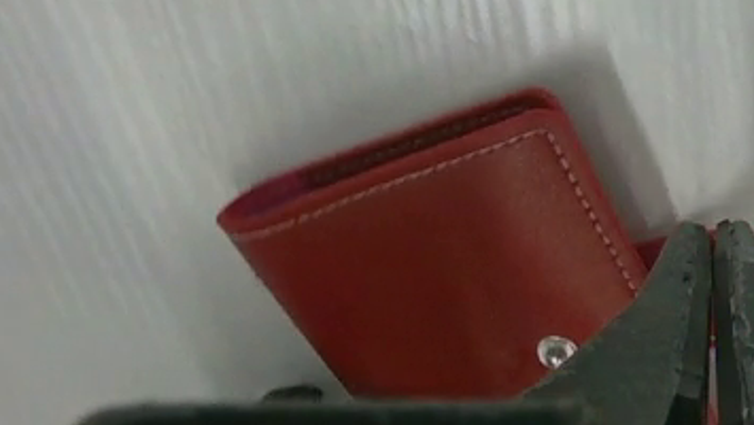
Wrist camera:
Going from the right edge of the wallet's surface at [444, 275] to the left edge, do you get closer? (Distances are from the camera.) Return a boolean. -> false
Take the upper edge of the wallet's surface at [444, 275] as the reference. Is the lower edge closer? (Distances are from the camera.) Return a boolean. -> false
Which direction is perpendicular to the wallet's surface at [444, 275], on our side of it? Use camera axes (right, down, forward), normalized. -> x=-0.32, y=0.50, z=-0.80
